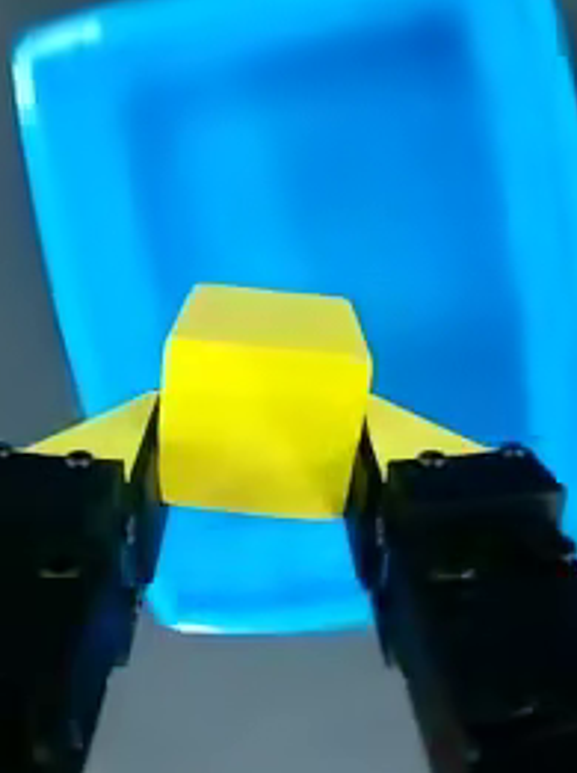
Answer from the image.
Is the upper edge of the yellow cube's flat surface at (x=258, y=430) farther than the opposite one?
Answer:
no
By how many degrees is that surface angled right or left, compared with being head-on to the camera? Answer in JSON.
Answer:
{"direction": "left", "degrees": 4}
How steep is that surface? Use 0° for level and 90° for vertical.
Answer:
4 deg
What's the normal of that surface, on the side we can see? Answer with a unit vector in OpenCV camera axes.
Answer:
x=-0.02, y=0.32, z=-0.95
